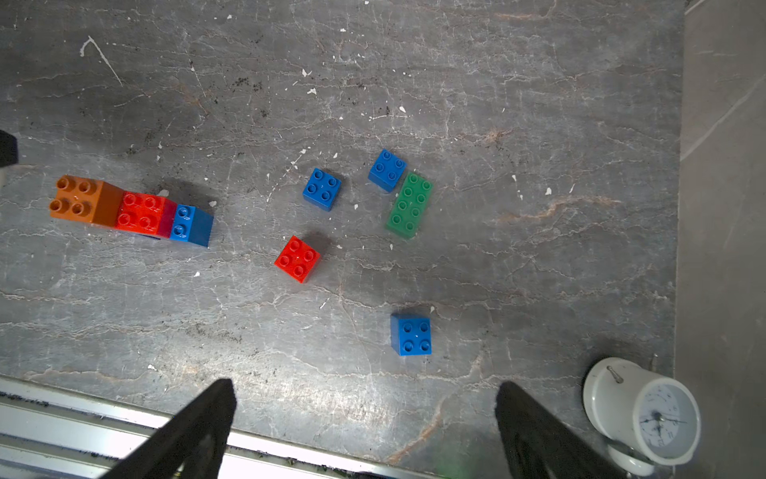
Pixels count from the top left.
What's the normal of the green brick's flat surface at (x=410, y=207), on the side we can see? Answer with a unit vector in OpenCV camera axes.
[0.08, -0.17, -0.98]

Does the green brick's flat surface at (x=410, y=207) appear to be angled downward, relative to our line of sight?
No

